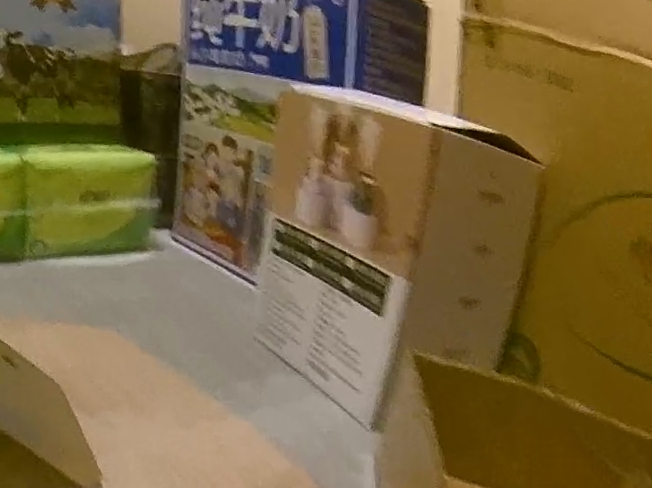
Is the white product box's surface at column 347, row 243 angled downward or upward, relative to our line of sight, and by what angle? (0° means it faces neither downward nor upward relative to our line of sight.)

1° up.

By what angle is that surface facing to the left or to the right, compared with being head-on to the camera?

43° left.

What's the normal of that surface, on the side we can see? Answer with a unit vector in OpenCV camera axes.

[-0.71, -0.01, -0.71]

